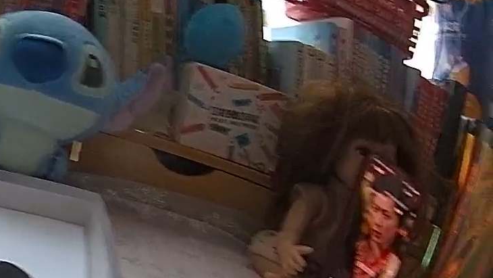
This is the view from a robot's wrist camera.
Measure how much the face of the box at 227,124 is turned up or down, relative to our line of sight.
4° down.
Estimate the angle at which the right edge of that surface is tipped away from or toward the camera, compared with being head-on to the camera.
18° away.
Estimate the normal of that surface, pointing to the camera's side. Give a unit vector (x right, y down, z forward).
x=0.34, y=0.09, z=-0.94
